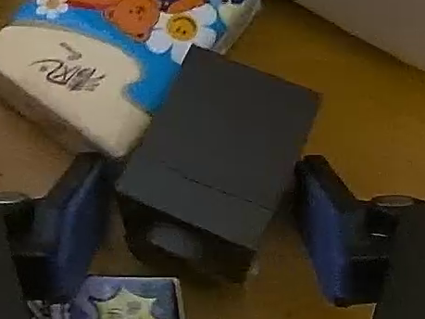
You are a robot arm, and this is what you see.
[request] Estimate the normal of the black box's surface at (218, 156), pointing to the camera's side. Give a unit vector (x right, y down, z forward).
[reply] [0.04, -0.41, -0.91]
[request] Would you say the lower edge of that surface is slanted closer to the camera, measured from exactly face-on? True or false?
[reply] True.
